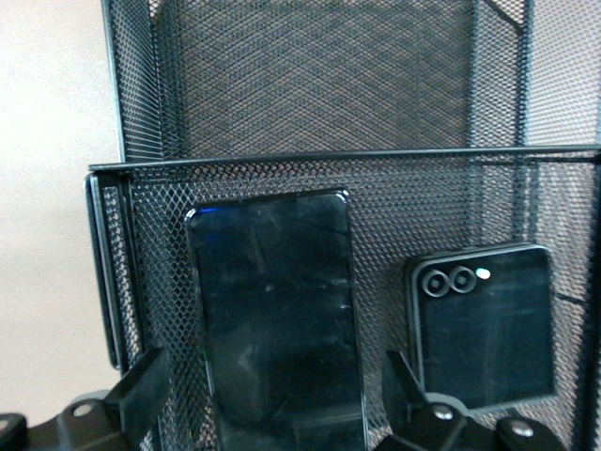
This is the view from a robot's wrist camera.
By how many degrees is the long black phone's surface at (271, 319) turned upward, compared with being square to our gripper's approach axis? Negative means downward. -2
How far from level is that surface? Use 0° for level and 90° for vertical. 2°.
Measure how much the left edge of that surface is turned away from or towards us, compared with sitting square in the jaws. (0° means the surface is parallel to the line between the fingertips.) Towards by 6°.
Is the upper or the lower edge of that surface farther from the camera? Lower.
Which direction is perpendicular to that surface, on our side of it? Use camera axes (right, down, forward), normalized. (0.11, 0.15, -0.98)
